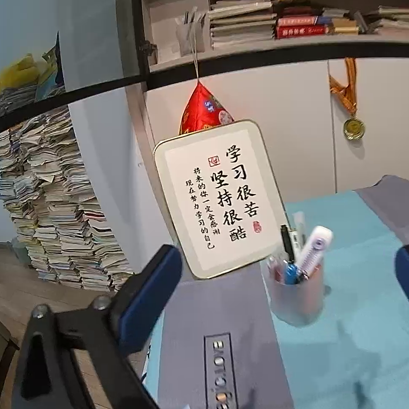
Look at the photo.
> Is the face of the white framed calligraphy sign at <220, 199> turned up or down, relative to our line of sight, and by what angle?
1 degree down
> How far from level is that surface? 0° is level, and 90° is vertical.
65 degrees
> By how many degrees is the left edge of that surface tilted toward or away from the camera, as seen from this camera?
6 degrees toward the camera
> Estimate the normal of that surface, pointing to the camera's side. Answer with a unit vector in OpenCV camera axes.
(0.04, 0.03, -1.00)
